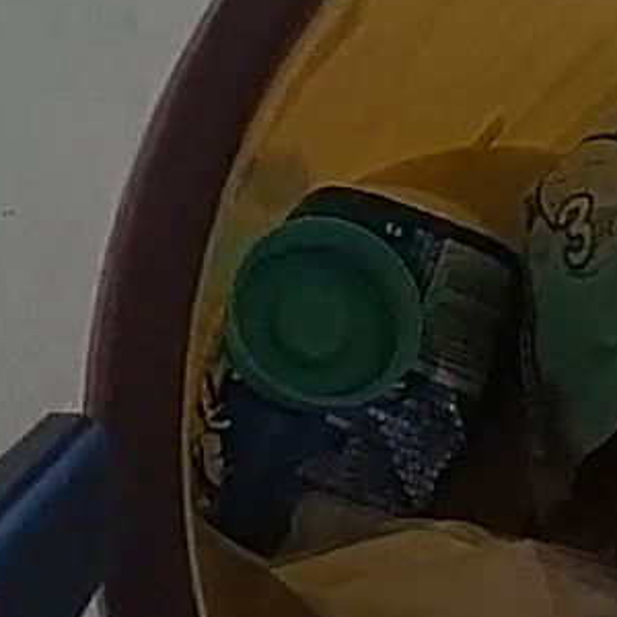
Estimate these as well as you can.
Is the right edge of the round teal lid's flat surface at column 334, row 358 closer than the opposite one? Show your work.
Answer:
Normal (right, down, forward): (0.14, -0.05, -0.99)
Result: no
